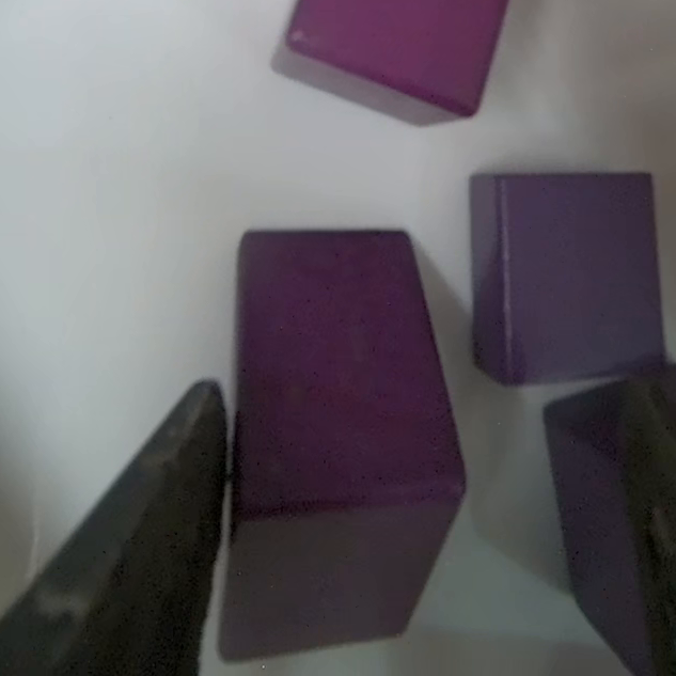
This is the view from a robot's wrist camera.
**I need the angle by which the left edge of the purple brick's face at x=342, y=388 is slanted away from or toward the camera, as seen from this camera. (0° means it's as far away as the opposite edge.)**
10° toward.

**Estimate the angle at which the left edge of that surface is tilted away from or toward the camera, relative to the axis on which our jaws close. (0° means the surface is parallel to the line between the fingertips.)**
14° toward.

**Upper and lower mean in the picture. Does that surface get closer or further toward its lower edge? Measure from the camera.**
Closer.

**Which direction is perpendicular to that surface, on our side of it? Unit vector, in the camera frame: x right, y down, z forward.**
[0.15, -0.47, -0.87]

